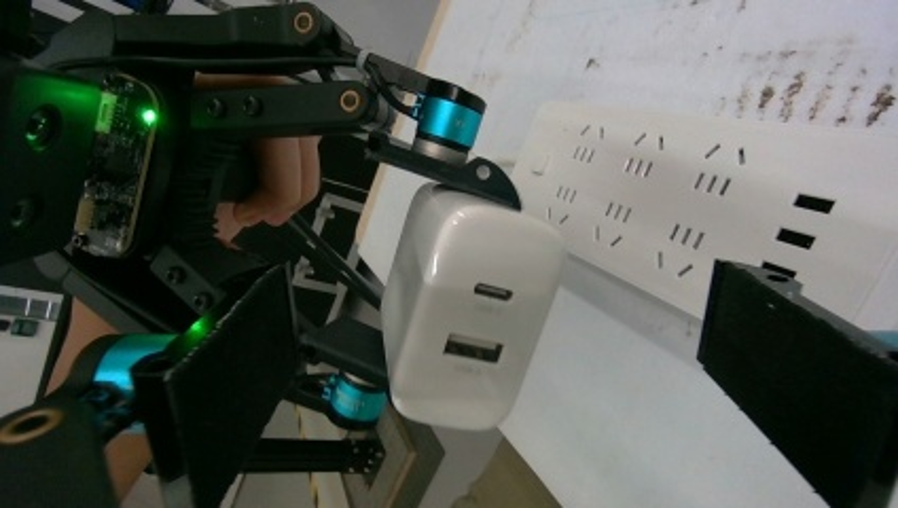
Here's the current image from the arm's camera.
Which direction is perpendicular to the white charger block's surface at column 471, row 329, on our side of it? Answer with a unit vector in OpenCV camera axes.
(0.09, 0.24, -0.97)

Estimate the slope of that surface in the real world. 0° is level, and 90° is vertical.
68°

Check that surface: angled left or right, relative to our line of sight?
Right

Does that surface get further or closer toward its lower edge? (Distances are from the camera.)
Further

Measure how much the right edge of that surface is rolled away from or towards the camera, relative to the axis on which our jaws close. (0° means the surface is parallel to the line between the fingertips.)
Away from the camera by 5°

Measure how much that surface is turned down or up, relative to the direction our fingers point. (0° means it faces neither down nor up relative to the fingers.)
Up by 4°

